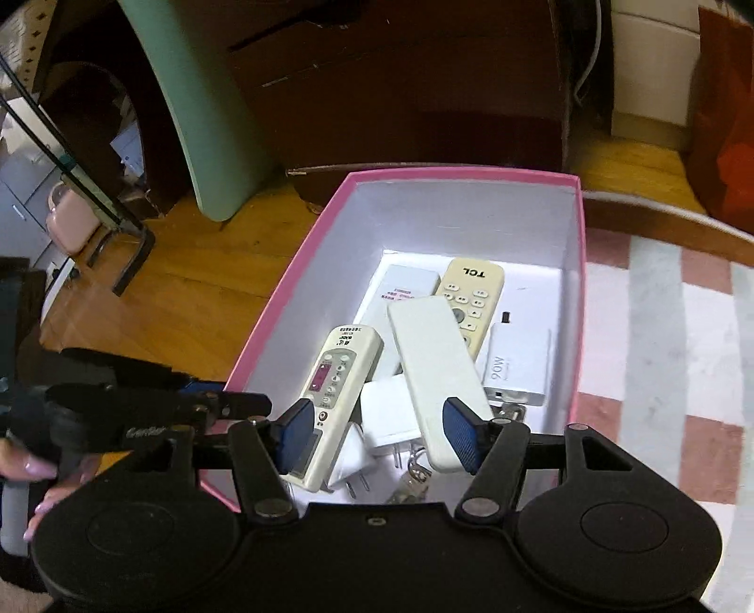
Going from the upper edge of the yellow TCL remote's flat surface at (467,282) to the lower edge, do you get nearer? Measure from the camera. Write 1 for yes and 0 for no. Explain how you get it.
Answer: Normal (right, down, forward): [-0.30, -0.55, -0.78]
Result: 1
